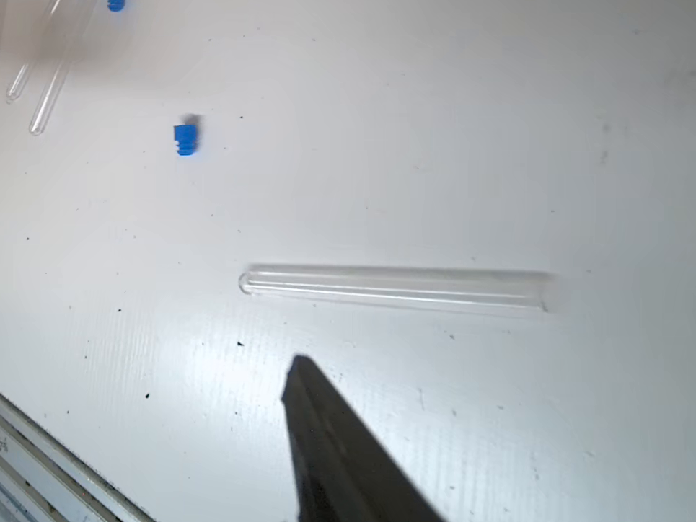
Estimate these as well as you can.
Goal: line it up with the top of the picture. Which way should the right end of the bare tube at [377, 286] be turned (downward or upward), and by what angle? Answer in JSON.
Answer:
{"turn": "up", "degrees": 3}
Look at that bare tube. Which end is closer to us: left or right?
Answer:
the right end
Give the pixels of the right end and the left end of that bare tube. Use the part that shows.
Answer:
[552, 296] and [239, 278]
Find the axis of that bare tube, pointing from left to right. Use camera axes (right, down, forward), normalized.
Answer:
x=0.97, y=-0.03, z=-0.26
